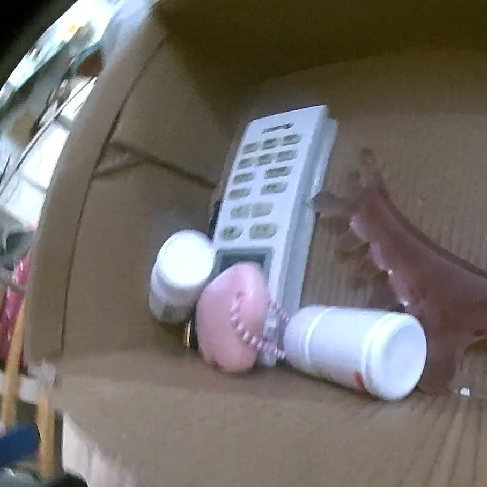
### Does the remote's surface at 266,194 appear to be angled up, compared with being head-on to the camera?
yes

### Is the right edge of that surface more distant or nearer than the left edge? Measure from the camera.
nearer

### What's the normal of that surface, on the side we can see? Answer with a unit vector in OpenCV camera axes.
[-0.64, -0.24, -0.73]

